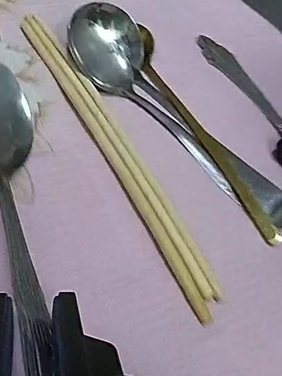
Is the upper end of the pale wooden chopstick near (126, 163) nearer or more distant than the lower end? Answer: more distant
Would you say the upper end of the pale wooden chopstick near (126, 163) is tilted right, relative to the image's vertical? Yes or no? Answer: no
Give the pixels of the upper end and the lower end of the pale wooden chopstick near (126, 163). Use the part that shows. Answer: (25, 16) and (216, 317)
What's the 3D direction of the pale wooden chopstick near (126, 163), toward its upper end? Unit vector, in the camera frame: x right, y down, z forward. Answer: (-0.48, -0.76, 0.43)
